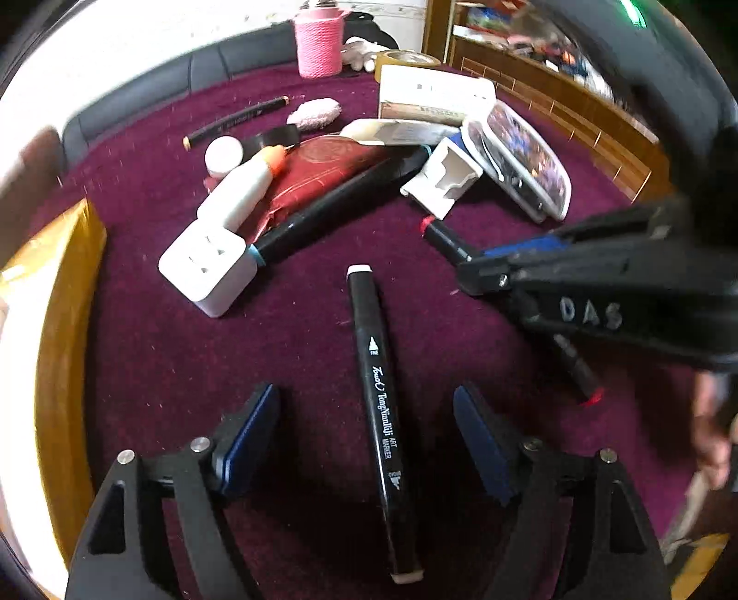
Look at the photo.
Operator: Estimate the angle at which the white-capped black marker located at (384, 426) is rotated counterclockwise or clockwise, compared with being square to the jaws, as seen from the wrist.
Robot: Counterclockwise by 11 degrees.
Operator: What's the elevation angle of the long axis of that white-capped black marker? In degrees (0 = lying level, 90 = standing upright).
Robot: 1 degree.
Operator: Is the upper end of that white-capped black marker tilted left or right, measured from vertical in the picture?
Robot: Left.
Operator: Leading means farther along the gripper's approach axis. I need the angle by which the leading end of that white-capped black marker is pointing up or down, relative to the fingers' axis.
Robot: Up by 47 degrees.
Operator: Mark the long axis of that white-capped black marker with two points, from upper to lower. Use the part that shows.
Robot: (359, 264) and (409, 583)
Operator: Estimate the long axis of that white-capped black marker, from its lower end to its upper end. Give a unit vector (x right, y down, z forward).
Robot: (-0.14, -0.86, 0.49)
